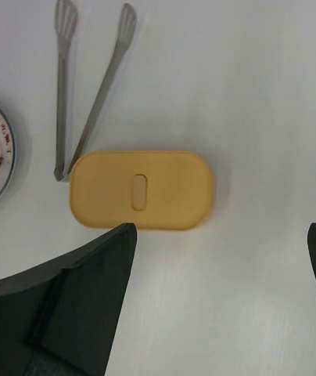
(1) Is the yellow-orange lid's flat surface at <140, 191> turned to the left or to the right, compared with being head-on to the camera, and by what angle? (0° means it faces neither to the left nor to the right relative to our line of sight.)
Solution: left by 22°
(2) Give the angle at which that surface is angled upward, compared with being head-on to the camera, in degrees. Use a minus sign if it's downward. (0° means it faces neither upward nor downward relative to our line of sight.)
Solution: 6
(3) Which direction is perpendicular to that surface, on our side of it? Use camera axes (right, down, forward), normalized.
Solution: [-0.32, -0.10, -0.94]
